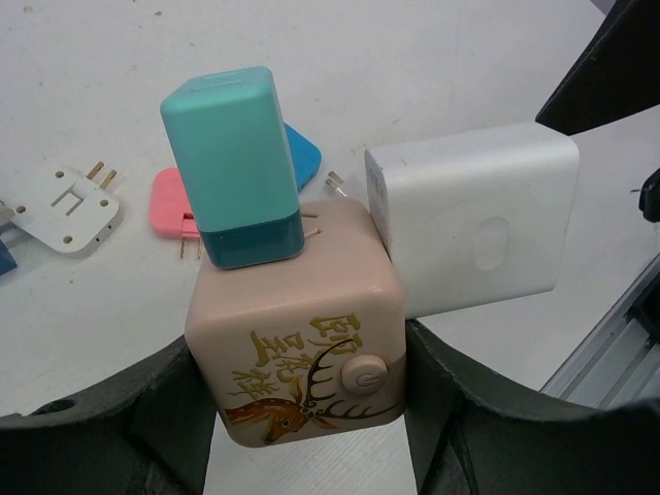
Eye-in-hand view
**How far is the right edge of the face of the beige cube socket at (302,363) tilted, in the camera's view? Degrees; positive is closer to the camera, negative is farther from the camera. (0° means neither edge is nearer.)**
-4

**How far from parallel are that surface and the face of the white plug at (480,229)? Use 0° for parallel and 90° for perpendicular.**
3°.

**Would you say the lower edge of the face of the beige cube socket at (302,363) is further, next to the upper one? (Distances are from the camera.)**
Yes.

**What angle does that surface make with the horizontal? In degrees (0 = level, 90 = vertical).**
47°.

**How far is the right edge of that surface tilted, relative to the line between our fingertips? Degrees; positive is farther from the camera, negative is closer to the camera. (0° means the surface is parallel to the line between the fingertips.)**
6

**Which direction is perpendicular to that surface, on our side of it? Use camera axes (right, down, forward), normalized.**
(0.10, 0.45, -0.89)

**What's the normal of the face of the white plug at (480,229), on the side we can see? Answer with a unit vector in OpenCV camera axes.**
(0.10, 0.41, -0.91)

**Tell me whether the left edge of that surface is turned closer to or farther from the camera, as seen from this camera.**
Closer to the camera.

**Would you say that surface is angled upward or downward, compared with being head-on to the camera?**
Downward.

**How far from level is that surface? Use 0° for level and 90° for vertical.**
45°.

